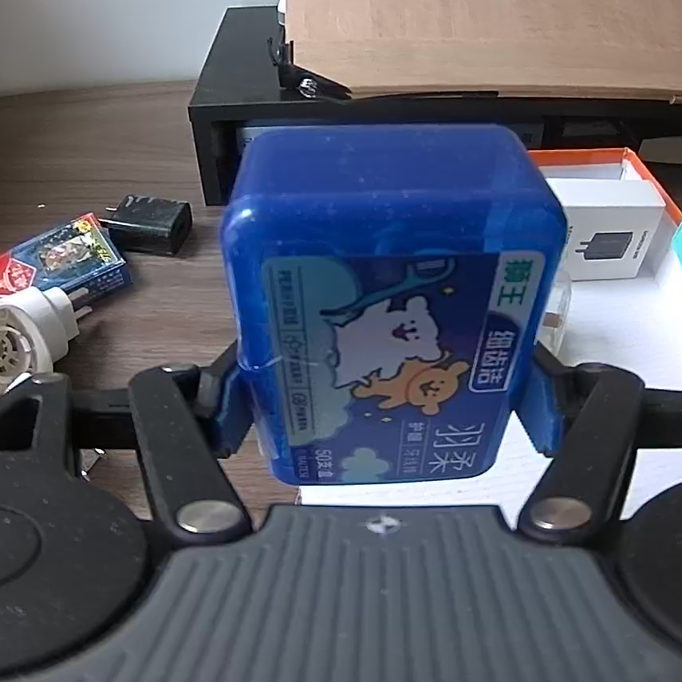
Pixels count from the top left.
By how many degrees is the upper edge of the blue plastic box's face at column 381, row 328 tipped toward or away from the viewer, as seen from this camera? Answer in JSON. {"direction": "toward", "degrees": 45}
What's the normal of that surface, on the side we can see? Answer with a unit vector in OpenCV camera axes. x=0.03, y=0.72, z=-0.70
